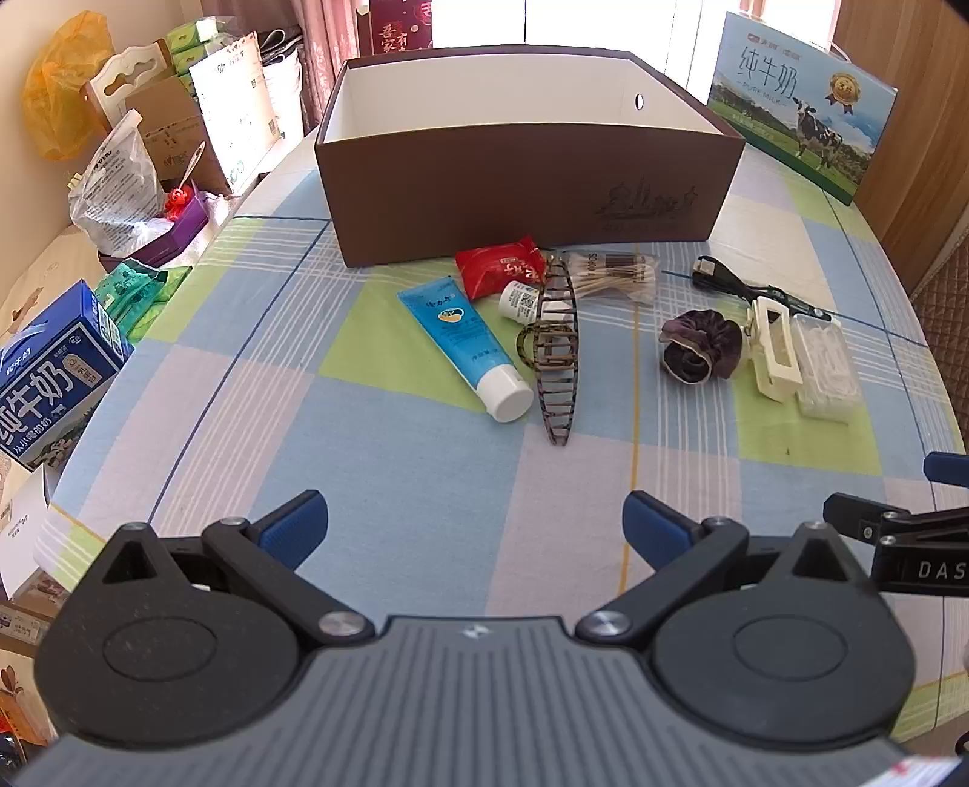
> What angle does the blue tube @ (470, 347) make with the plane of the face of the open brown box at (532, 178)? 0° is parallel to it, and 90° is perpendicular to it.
69°.
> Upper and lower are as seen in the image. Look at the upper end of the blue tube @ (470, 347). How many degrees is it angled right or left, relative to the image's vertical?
Left by 35°.
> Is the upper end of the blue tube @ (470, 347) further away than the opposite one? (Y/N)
Y
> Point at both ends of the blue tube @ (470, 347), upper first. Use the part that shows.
(419, 276) and (520, 418)
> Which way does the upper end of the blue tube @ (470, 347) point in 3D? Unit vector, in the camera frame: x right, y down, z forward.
x=-0.42, y=-0.63, z=0.65
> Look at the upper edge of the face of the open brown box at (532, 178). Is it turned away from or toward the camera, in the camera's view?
Toward.
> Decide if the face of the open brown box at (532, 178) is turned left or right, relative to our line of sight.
Right.
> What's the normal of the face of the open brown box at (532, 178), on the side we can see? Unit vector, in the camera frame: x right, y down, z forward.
x=0.16, y=0.85, z=-0.51
